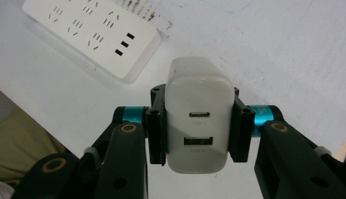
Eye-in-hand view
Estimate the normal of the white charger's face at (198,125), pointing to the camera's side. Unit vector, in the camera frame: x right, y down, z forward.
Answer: (-0.01, 0.31, -0.95)
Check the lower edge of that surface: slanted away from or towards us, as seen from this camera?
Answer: Away.
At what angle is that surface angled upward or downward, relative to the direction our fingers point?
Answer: 0°.
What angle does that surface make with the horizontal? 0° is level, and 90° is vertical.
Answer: 27°.
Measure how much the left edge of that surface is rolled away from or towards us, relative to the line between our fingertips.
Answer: 0°.
